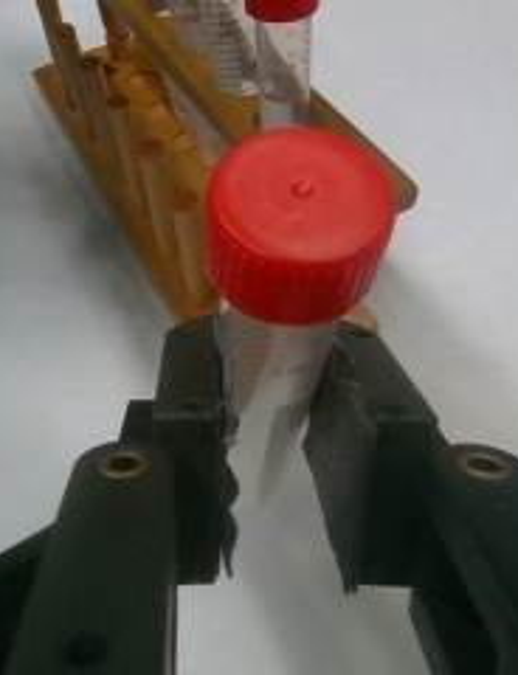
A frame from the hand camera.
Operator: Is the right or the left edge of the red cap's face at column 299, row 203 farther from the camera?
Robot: right
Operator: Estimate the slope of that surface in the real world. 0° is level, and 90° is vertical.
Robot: 7 deg
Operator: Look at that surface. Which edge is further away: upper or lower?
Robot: upper
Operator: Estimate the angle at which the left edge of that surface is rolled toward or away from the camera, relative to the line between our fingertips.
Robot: 0 deg
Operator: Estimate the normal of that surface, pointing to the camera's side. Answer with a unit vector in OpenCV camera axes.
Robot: (0.08, -0.47, -0.88)
